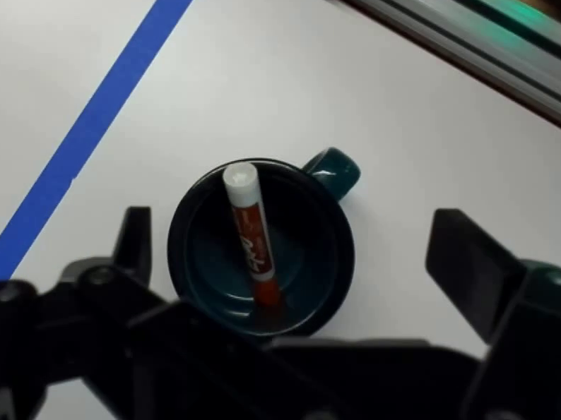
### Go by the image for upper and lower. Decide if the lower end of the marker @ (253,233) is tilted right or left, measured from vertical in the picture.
Right

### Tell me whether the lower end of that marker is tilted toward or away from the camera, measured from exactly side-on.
Away

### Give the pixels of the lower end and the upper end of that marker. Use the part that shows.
(269,307) and (238,162)

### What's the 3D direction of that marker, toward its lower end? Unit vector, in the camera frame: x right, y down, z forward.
(0.10, 0.68, 0.73)

